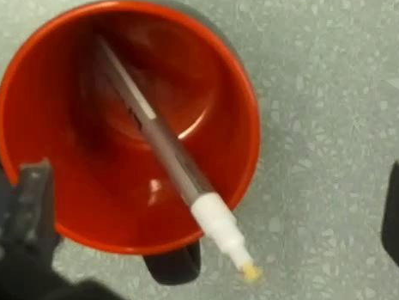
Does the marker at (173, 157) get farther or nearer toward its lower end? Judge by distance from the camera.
Nearer.
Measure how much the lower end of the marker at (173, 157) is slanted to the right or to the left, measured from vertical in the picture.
Right by 34°.
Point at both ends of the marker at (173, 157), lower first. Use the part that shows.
(256, 279) and (94, 41)
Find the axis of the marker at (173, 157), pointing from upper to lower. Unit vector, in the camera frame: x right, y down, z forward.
x=0.46, y=0.62, z=-0.63
